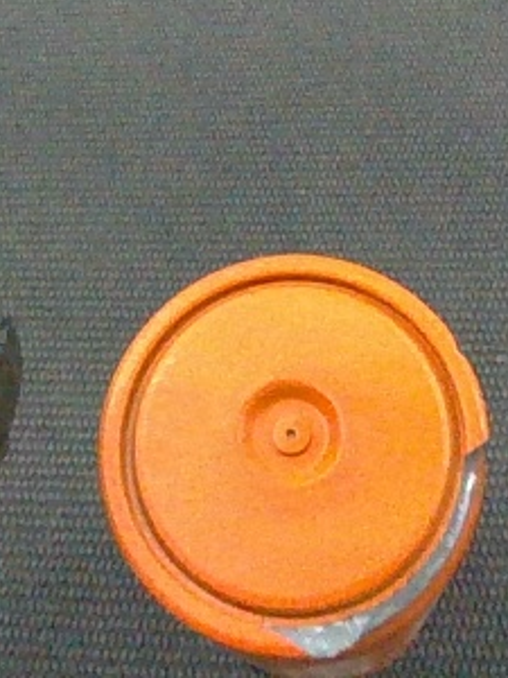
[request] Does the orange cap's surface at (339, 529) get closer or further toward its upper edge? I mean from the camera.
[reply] further
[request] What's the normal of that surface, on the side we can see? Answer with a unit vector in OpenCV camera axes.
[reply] (-0.08, -0.36, -0.93)
